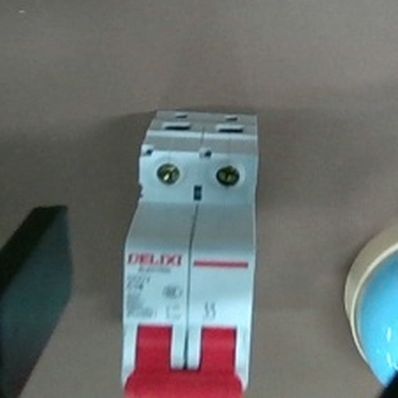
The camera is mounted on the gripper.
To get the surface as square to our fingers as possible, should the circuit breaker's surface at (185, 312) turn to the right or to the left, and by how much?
turn it to the left by 2 degrees
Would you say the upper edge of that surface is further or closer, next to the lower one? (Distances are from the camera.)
closer
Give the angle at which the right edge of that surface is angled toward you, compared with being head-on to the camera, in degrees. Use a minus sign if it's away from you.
5
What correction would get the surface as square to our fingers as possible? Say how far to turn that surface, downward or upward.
turn it downward by 4 degrees
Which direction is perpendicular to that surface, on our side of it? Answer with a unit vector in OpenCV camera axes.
x=-0.07, y=0.35, z=-0.93
